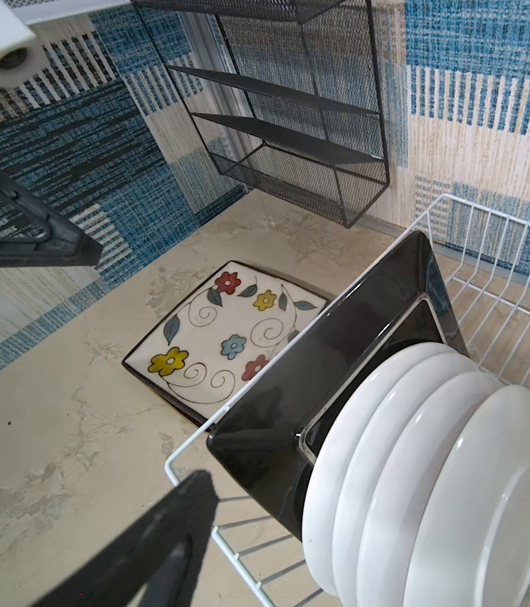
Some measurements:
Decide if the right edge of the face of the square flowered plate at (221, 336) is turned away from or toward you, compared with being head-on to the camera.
Toward.
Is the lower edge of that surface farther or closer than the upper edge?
Closer.
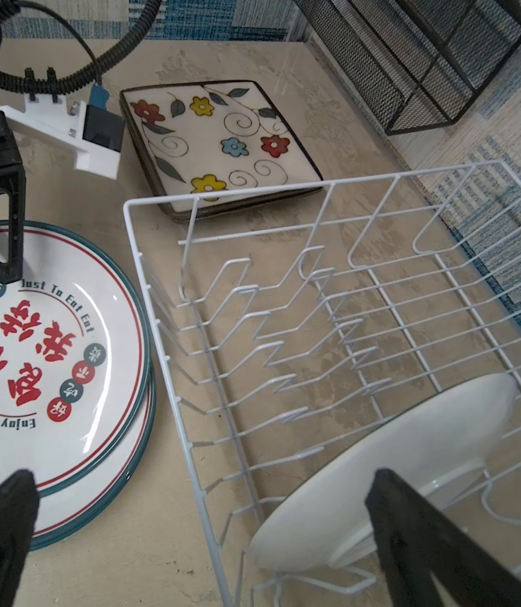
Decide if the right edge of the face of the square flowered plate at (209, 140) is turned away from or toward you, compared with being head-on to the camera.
Away.
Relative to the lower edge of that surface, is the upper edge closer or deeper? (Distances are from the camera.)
Deeper.
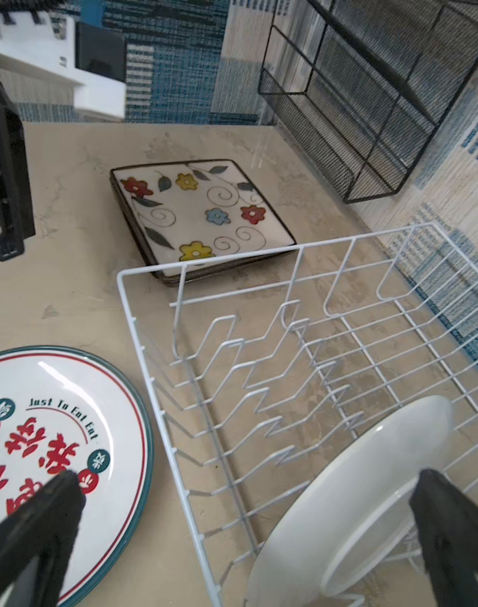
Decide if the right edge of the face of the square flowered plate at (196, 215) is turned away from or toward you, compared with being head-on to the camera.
Away.
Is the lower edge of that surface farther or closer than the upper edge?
Closer.
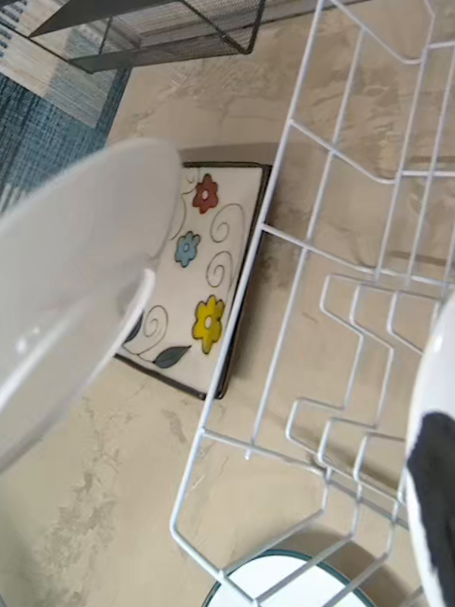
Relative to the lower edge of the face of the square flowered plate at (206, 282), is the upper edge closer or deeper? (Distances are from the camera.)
Deeper.
